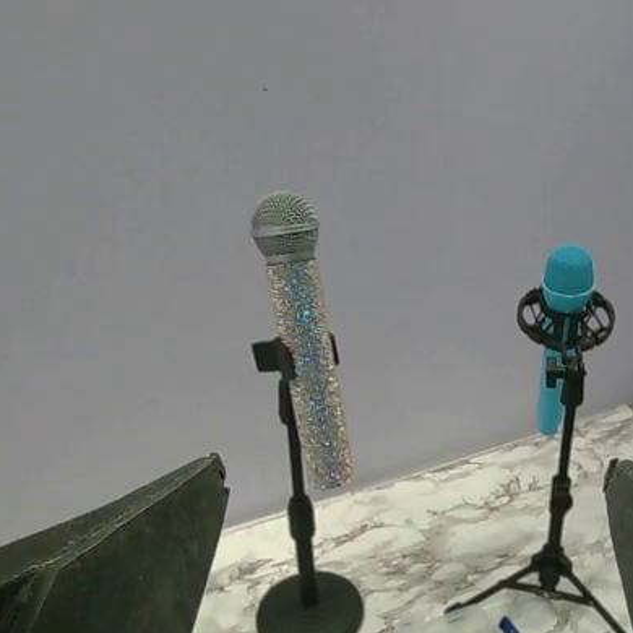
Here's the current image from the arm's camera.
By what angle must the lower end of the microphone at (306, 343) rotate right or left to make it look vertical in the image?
turn it 11° left
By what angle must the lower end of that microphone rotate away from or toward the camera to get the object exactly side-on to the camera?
turn it 13° toward the camera
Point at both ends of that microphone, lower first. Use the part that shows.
(333, 488) and (278, 192)
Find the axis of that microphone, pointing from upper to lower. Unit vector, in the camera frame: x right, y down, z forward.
(0.16, 0.97, 0.17)
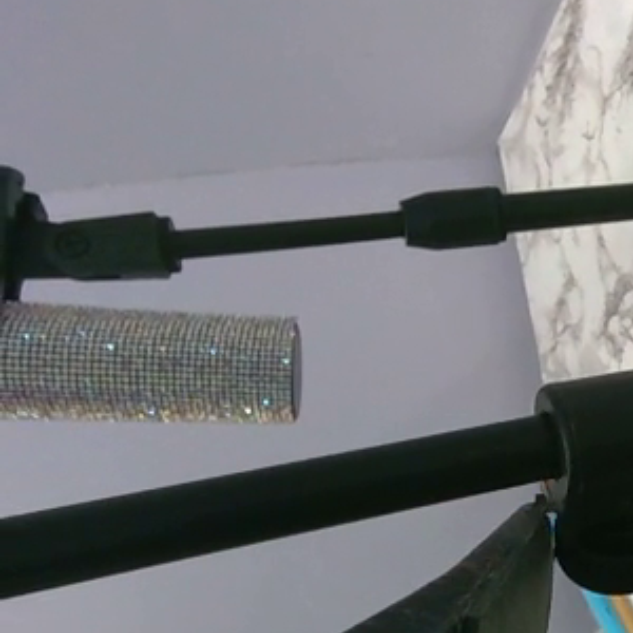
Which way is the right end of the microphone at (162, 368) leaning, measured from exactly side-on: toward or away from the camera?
toward
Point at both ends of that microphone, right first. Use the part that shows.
(299, 373) and (0, 362)
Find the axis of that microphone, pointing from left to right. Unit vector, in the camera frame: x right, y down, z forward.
(0.99, 0.04, -0.13)
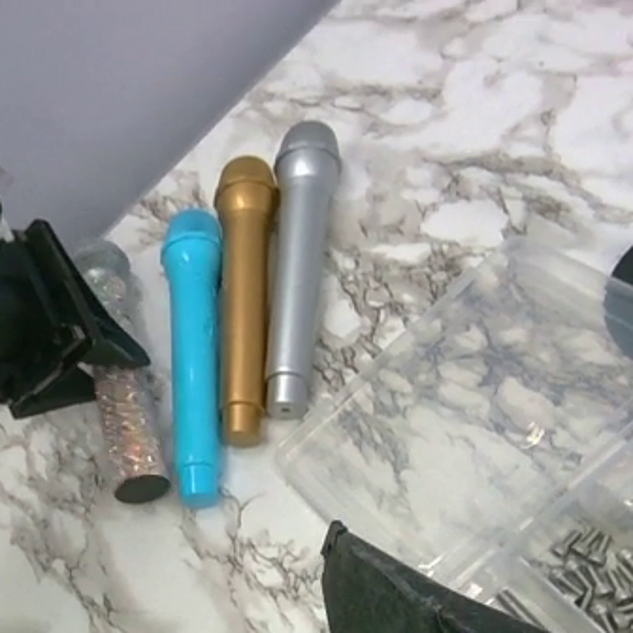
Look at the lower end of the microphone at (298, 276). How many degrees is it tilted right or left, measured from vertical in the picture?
5° left
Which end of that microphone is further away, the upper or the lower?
upper
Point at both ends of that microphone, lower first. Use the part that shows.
(285, 419) and (312, 121)
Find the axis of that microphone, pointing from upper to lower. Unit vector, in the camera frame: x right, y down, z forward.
(-0.05, 0.85, -0.53)
